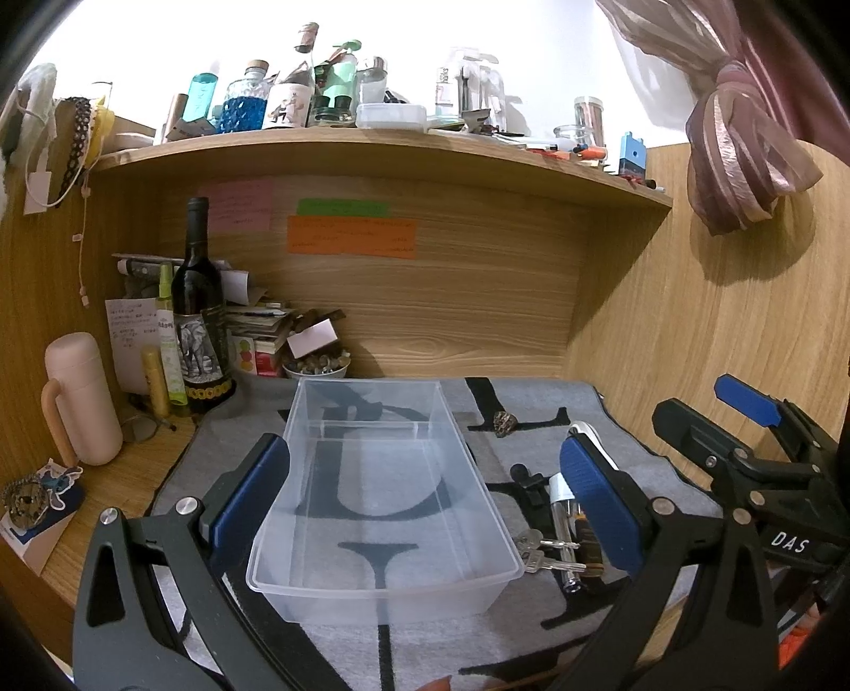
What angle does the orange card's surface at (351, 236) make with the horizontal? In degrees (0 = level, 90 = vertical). 90°
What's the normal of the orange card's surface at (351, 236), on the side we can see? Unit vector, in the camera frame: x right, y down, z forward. x=0.15, y=0.34, z=-0.93
